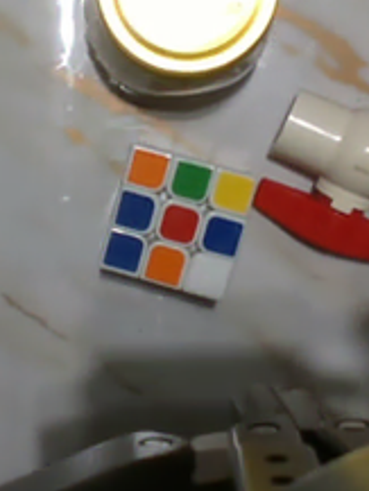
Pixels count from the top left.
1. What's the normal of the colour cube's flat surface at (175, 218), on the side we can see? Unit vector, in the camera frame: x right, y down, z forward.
(0.06, 0.13, -0.99)
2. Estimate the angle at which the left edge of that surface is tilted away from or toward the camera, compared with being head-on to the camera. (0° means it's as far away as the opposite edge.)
3° toward the camera
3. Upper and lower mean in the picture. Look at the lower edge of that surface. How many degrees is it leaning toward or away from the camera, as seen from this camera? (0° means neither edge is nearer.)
6° away from the camera
